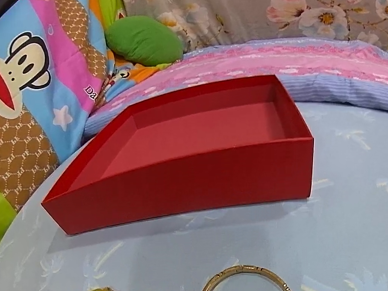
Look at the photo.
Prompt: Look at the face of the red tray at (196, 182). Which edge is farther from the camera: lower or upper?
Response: Lower

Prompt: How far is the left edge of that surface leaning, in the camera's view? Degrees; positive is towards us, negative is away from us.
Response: -9

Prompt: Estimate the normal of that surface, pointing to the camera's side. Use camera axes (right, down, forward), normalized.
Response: [-0.15, 0.50, -0.86]

